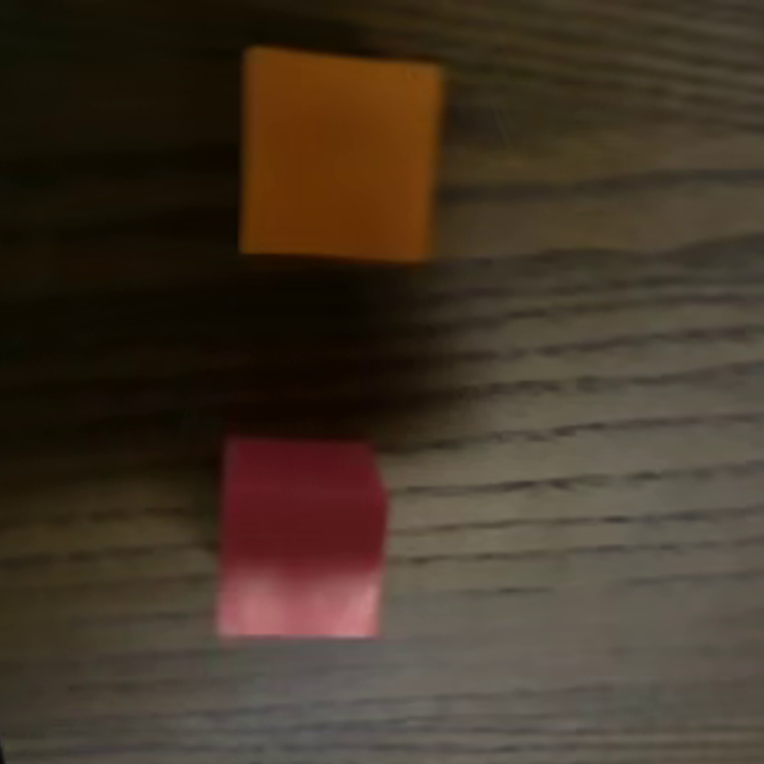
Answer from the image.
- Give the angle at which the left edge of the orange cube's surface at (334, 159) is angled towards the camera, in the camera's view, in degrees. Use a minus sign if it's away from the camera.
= 5
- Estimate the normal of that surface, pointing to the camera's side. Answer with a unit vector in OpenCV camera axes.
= (0.15, 0.25, -0.96)
